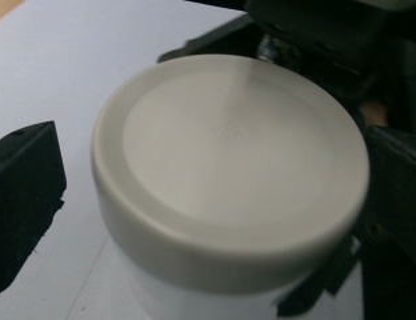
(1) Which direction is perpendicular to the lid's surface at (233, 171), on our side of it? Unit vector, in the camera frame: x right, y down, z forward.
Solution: (0.08, -0.57, -0.82)
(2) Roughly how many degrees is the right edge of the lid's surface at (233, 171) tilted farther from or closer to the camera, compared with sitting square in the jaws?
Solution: 2 degrees farther
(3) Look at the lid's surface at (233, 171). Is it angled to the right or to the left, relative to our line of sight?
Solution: Right
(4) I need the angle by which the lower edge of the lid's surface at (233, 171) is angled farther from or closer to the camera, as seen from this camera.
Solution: 33 degrees closer
